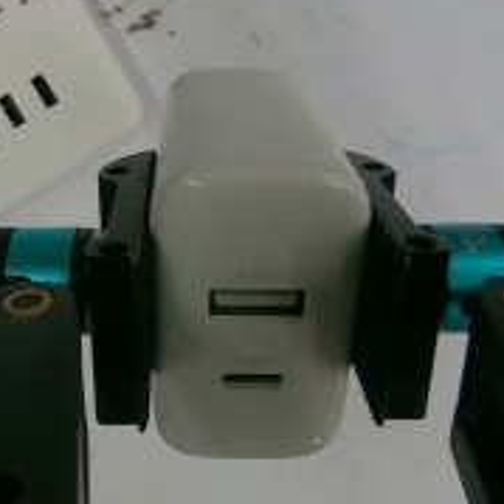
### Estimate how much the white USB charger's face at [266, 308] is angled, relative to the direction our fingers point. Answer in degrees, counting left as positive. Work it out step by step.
Normal (right, down, forward): [0.13, 0.45, -0.88]
Fingers: [-0.12, -0.44, 0.89]
Result: -1

